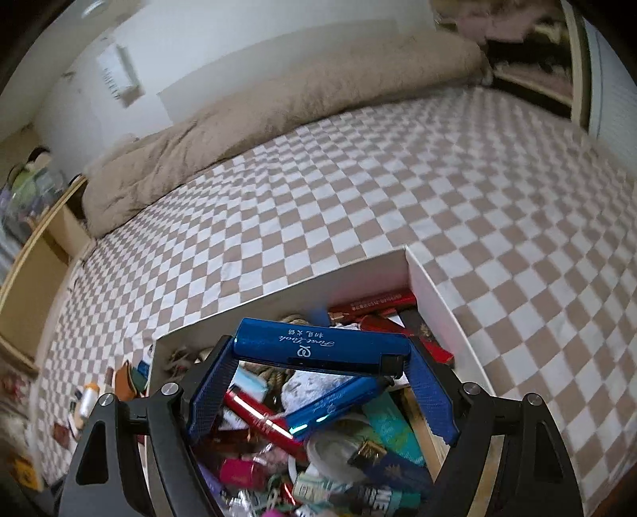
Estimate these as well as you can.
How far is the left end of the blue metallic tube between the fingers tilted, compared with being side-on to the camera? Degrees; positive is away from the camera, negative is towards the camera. 0
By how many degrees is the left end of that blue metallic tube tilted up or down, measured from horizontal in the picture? Up by 8°
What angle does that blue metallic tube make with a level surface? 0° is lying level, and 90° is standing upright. 19°
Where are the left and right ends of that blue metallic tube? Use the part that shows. x=234, y=335 and x=409, y=358
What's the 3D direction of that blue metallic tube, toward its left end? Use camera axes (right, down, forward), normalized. (-0.99, -0.12, 0.07)
